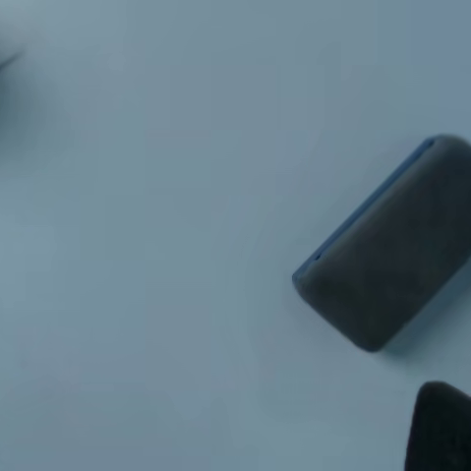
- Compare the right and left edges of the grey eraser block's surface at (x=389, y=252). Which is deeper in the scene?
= The right edge
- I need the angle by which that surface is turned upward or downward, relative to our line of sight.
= 9 deg downward
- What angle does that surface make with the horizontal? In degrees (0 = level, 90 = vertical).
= 1 deg
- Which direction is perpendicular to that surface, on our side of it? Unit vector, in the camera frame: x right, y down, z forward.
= x=0.10, y=0.12, z=-0.99
